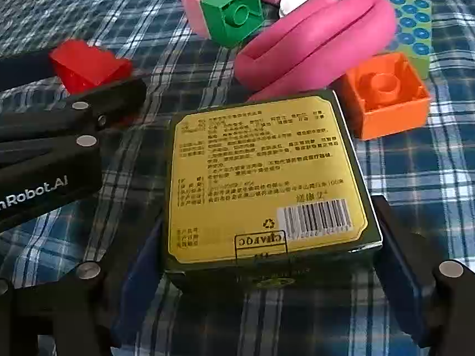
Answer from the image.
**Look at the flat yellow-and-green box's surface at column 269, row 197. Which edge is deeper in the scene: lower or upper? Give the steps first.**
Normal (right, down, forward): x=-0.16, y=-0.53, z=-0.83
Result: Upper.

